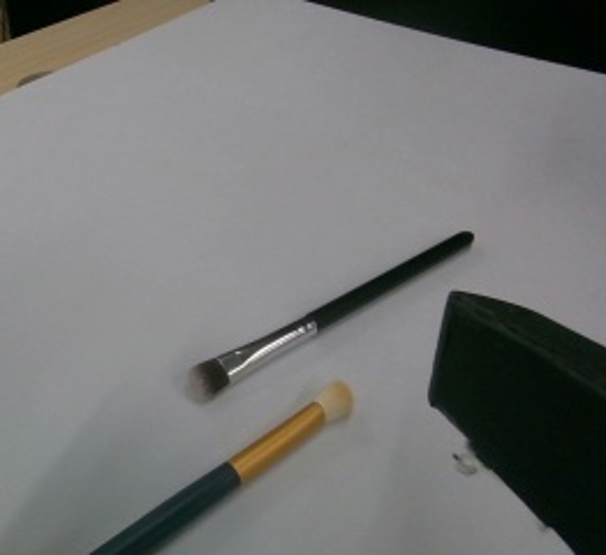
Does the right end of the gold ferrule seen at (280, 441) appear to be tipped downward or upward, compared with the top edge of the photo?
upward
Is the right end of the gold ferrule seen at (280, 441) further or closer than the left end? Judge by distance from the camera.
further
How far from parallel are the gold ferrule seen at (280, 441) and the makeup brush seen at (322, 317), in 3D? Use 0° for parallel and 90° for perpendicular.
2 degrees
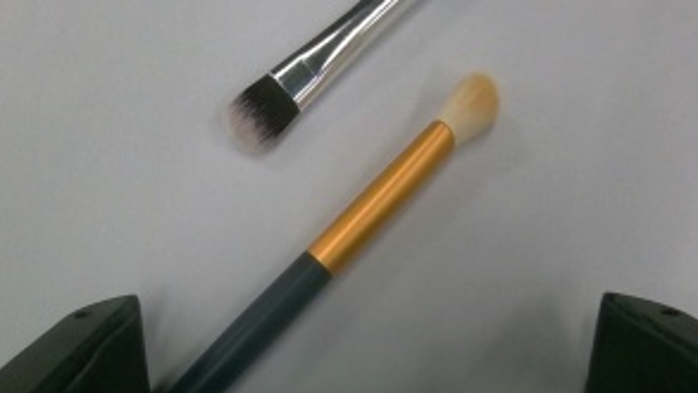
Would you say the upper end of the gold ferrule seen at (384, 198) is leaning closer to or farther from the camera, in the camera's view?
farther from the camera
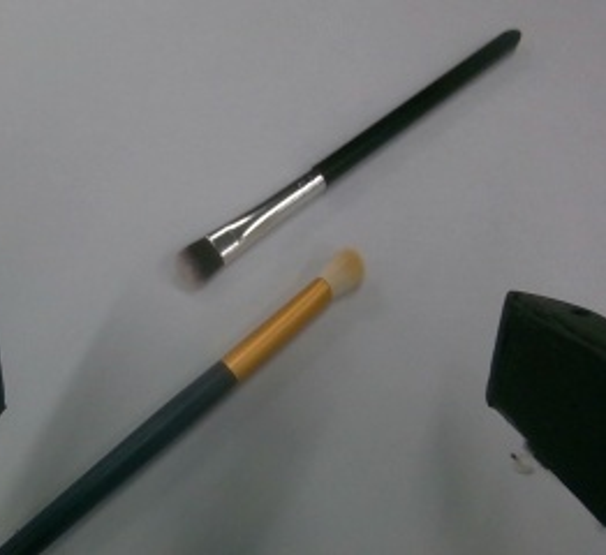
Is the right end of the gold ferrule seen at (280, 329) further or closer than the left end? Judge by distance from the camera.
further
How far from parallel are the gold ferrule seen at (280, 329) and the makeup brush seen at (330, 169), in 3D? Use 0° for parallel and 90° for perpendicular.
2 degrees
